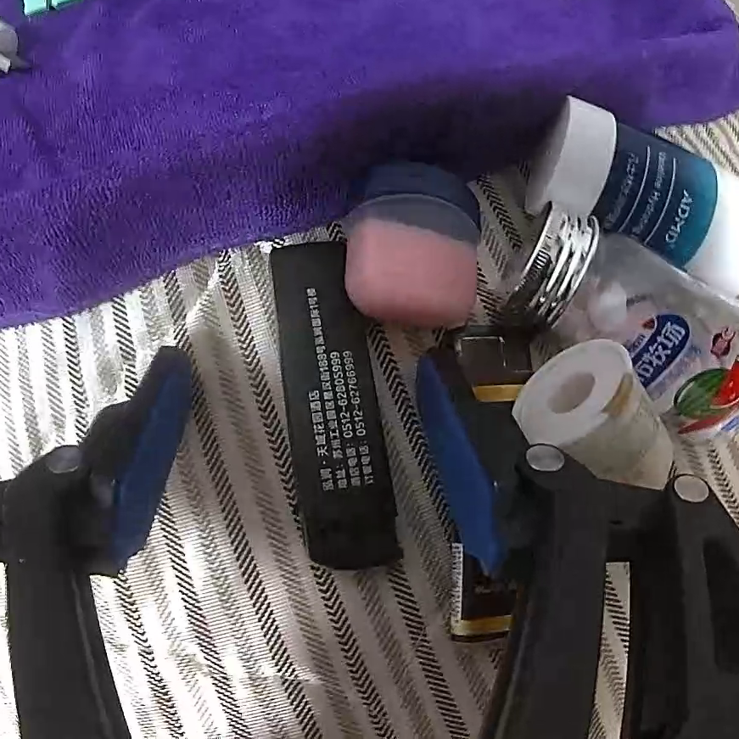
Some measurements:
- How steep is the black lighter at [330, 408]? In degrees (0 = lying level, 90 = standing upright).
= 6°
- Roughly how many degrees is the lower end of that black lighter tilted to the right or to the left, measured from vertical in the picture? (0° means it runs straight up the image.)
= 10° right
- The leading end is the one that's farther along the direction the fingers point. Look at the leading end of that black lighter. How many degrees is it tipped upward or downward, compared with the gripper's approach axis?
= 41° up
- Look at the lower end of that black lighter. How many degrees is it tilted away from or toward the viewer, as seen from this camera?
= 15° toward
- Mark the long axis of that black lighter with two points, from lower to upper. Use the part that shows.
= [360, 571] and [300, 243]
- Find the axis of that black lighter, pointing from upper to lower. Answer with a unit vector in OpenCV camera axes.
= [0.21, 0.94, -0.28]
